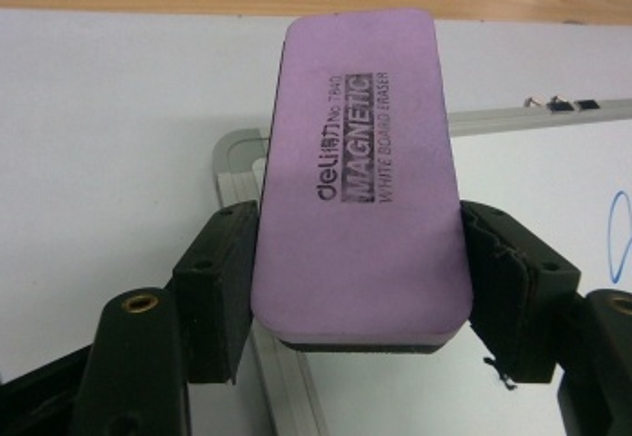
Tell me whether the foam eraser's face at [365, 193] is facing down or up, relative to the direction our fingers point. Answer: up
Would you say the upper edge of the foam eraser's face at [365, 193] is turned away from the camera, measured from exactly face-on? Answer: yes
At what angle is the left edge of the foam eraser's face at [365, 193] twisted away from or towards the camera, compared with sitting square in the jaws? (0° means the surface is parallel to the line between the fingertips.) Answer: 4° away
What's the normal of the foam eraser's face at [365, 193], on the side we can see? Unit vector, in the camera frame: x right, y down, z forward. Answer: x=-0.08, y=-0.44, z=-0.89
